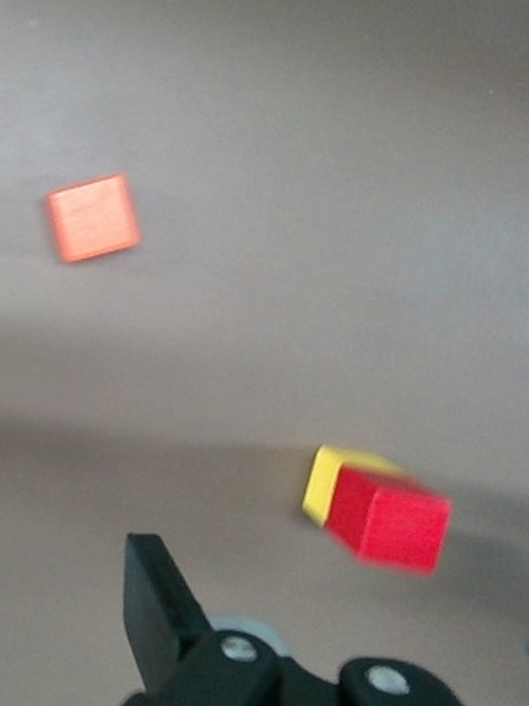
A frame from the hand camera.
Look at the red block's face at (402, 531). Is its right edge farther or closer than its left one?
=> farther
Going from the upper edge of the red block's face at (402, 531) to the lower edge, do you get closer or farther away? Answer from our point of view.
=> farther away
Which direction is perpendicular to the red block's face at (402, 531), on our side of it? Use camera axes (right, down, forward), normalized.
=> [0.27, 0.20, -0.94]
